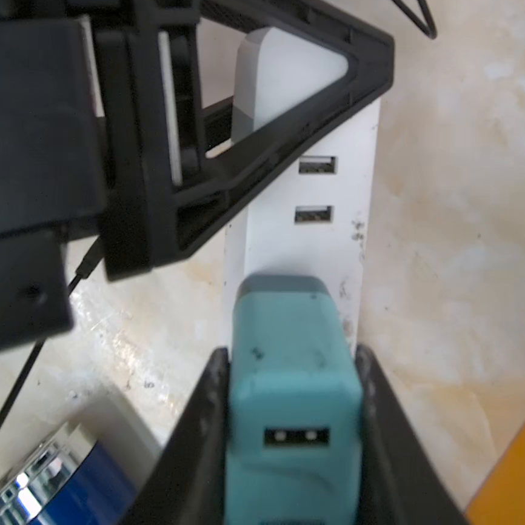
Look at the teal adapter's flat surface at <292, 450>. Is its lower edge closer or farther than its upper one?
farther

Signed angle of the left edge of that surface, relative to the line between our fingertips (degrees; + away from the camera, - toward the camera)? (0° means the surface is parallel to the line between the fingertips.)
-3

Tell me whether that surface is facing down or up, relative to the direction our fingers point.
up

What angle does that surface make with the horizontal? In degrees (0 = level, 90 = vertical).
7 degrees

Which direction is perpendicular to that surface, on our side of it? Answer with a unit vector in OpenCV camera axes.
[-0.01, 0.29, -0.96]

